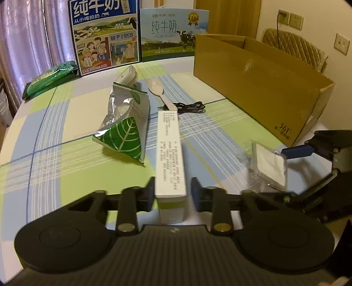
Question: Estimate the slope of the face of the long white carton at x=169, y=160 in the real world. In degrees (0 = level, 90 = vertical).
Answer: 2 degrees

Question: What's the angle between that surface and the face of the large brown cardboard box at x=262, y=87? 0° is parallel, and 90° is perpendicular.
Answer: 88 degrees

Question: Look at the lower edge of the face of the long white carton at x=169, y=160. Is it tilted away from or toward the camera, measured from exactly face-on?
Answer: Toward the camera

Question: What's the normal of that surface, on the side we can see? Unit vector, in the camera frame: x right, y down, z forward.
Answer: (0.01, -0.70, -0.71)

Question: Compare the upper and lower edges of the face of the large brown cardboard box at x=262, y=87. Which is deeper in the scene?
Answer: The lower edge

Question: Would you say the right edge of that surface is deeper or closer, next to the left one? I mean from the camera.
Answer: Closer

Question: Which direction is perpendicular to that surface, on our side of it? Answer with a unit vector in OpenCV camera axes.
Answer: (-0.87, 0.37, -0.34)

